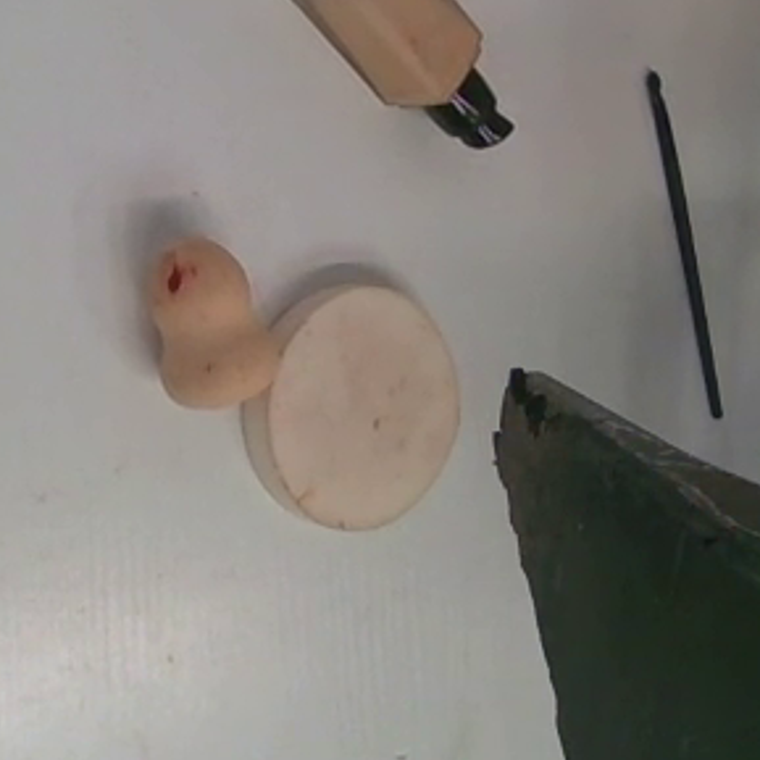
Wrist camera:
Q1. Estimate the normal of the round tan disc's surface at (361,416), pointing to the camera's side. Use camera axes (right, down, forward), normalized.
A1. x=0.64, y=0.10, z=-0.76

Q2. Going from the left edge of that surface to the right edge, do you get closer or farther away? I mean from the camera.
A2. Farther away.

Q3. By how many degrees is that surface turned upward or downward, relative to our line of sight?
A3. Down by 10 deg.

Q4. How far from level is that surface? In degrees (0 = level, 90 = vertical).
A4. 1 deg.

